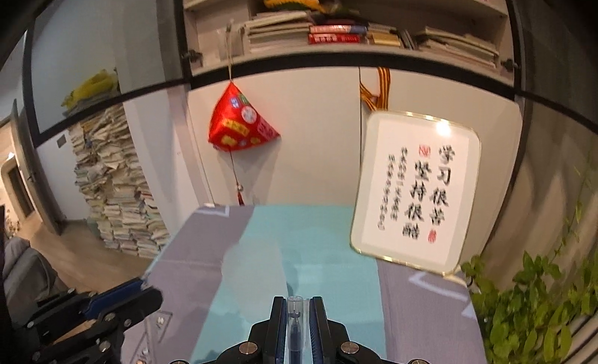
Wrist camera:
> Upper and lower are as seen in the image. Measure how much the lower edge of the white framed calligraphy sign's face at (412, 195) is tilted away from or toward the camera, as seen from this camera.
2° away from the camera.
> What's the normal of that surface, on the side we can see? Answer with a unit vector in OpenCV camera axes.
[-0.45, -0.01, -0.89]
